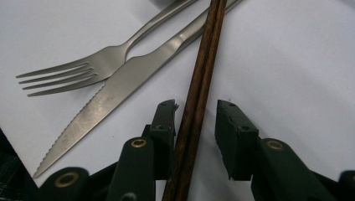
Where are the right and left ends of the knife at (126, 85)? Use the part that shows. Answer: (209, 13) and (26, 172)
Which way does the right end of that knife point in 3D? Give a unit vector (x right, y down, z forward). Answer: x=0.73, y=-0.67, z=0.13
